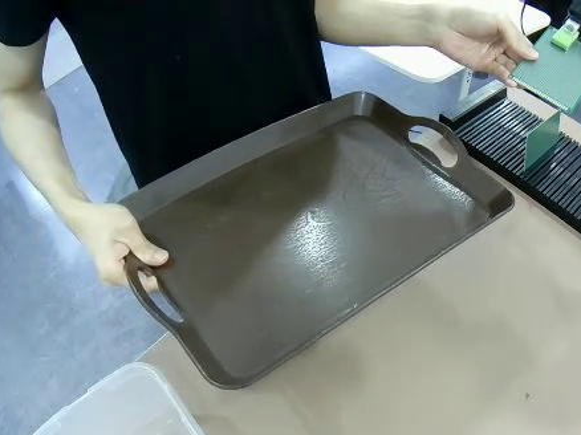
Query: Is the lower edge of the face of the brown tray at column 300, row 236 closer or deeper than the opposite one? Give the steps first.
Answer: Normal (right, down, forward): (-0.06, -0.68, -0.73)
Result: closer
